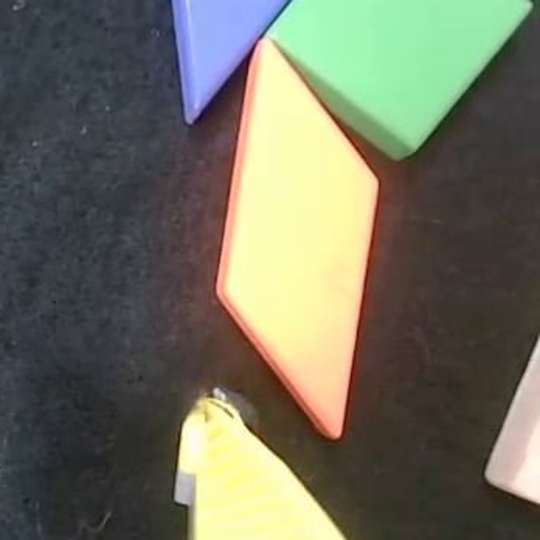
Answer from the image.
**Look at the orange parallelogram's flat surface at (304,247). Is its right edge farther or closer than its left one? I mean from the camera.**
farther

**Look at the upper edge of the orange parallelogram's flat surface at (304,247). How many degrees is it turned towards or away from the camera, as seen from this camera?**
7° away

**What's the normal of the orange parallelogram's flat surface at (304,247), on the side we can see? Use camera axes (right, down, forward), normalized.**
x=0.35, y=-0.09, z=-0.93

